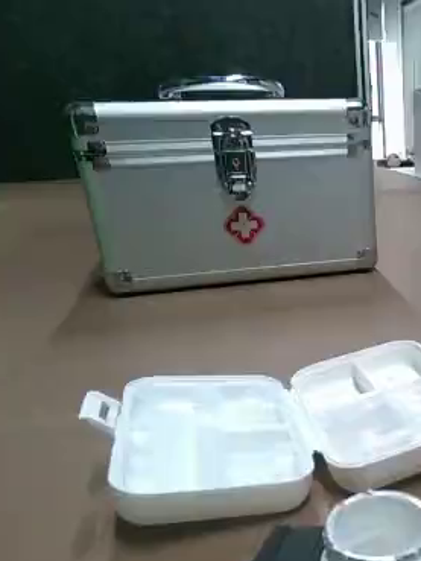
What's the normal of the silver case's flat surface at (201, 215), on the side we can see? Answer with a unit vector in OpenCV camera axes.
x=0.00, y=0.24, z=-0.97
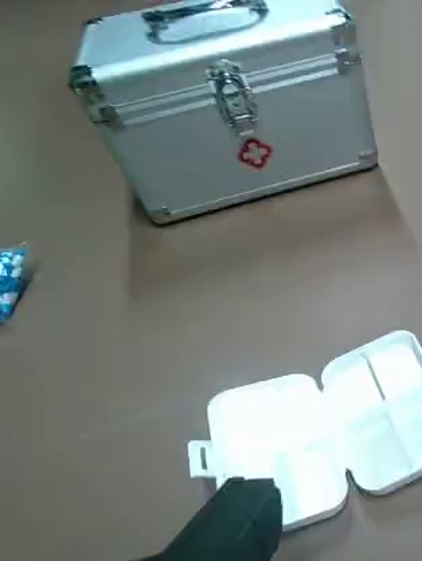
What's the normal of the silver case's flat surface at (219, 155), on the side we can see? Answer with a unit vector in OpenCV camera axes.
x=0.04, y=0.63, z=-0.78
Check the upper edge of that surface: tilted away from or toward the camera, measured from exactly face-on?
Toward
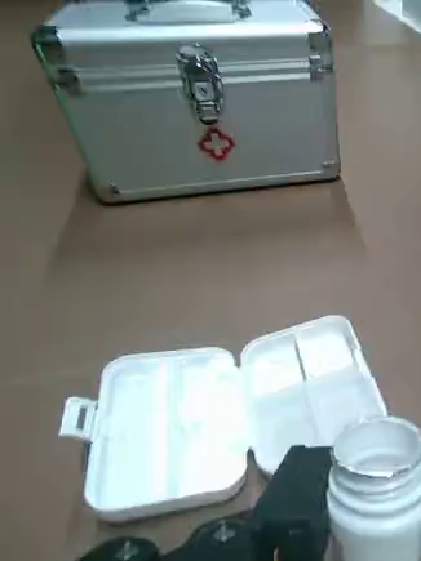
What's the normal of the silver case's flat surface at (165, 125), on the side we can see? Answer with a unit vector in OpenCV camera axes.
x=0.00, y=0.57, z=-0.82
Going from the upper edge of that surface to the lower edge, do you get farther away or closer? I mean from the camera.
Farther away
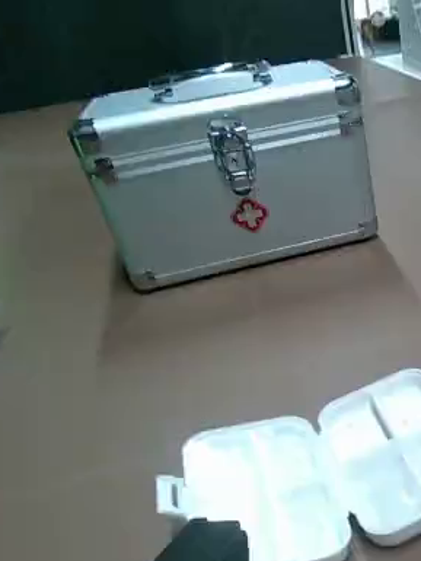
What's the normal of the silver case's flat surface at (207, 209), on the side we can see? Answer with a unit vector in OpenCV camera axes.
x=0.04, y=0.41, z=-0.91
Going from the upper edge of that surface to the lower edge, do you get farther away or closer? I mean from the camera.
Farther away
